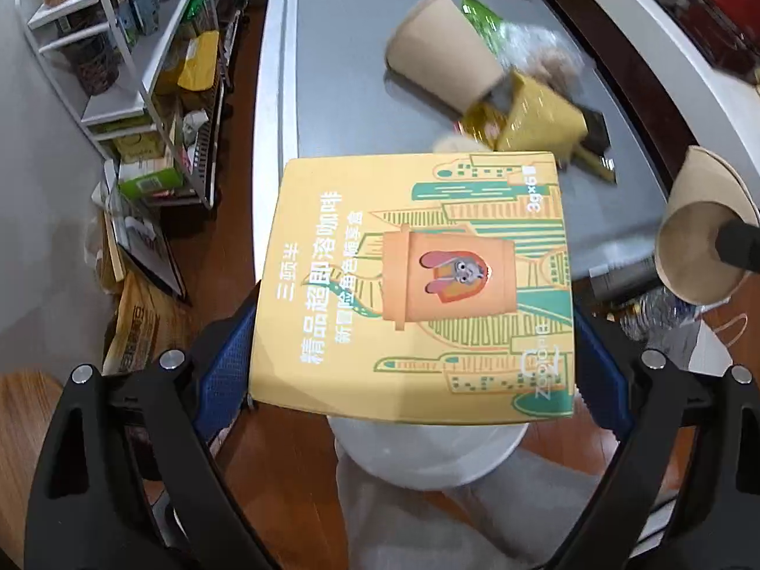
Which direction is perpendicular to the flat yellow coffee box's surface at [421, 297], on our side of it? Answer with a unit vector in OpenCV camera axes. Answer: x=-0.19, y=-0.23, z=-0.95
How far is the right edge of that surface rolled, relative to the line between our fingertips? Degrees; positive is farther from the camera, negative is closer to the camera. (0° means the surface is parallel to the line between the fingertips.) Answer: -7
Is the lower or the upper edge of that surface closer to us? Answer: the lower edge
